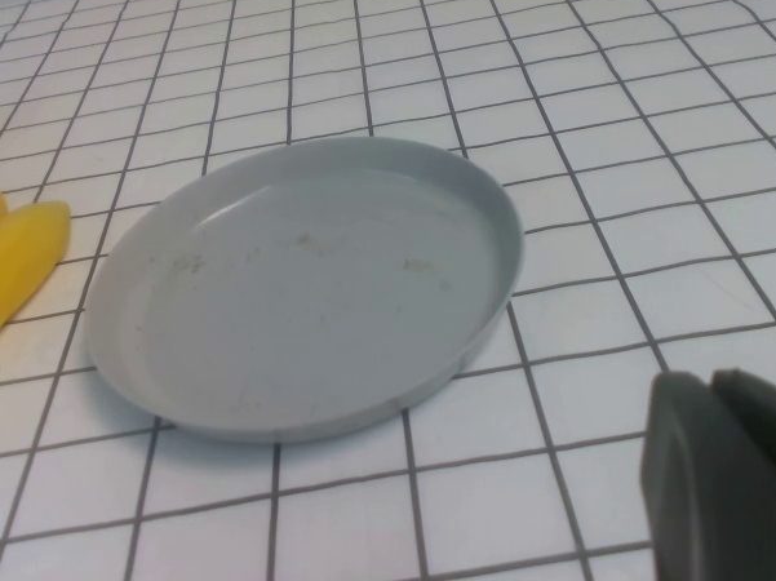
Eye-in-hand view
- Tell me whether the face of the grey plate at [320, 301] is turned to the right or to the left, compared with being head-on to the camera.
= left
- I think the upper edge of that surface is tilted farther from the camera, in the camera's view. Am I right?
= yes
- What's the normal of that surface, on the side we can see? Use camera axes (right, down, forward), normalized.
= x=-0.16, y=-0.74, z=-0.65
